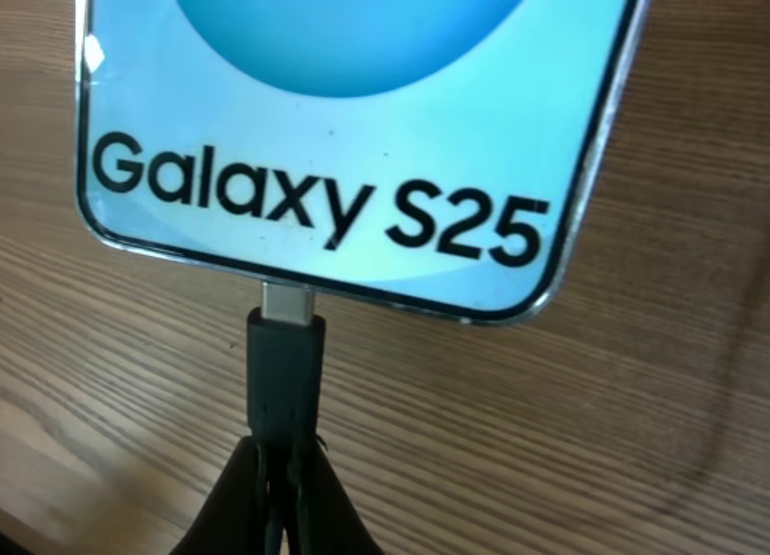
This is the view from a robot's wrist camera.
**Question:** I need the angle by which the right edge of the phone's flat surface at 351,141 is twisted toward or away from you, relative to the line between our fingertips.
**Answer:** toward me by 14 deg

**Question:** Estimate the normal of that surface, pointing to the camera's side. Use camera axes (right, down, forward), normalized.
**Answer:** (-0.04, 0.24, -0.97)

